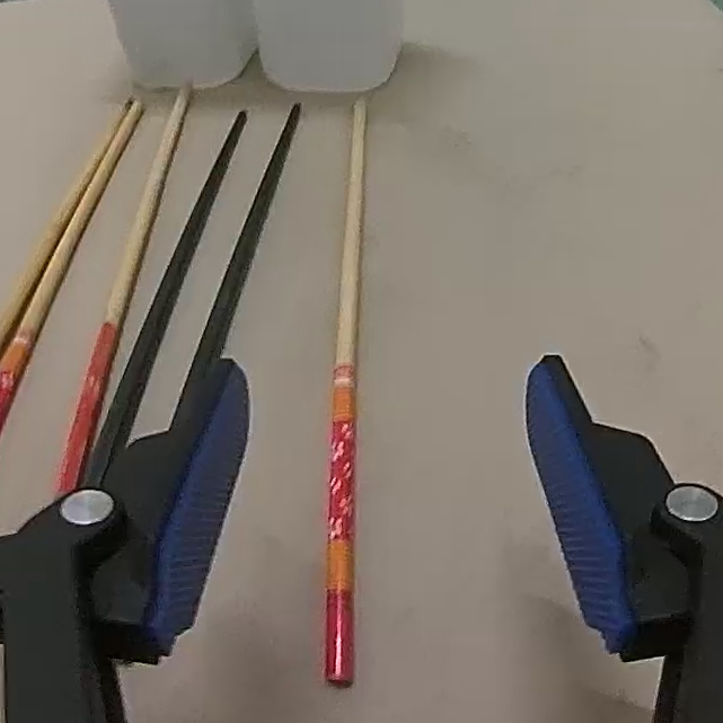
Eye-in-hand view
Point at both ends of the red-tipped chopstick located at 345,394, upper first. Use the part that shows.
359,99 and 335,685
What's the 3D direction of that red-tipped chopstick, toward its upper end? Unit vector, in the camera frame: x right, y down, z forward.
(0.02, -0.78, 0.63)
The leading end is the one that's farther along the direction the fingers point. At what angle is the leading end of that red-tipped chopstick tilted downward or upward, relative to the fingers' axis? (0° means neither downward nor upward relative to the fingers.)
22 degrees upward
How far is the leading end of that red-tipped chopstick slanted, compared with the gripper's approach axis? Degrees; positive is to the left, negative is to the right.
0
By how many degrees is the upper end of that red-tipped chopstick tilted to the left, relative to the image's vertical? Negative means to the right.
-2
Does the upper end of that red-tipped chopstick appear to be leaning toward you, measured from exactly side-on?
no
